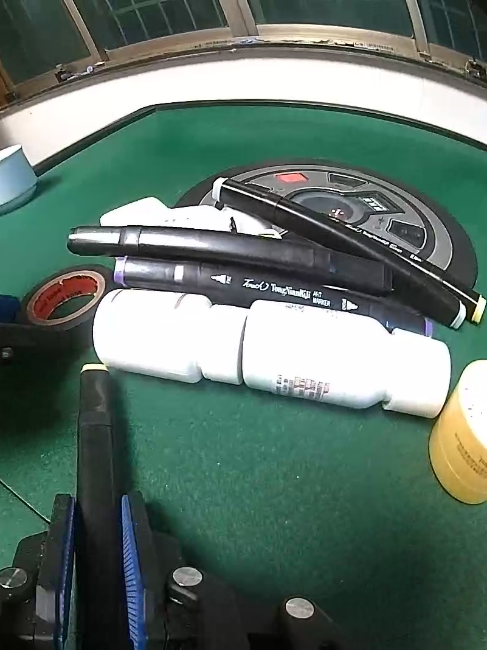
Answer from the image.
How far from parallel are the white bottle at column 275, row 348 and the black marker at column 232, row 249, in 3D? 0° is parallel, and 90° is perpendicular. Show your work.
Ends: left column 93, row 324; right column 448, row 386
Axis, right to left (right, down, forward): x=-0.98, y=-0.12, z=0.16
Other ends: right column 392, row 283; left column 68, row 239
Other axis, left to right: x=0.98, y=0.16, z=-0.08
Result: 5 deg
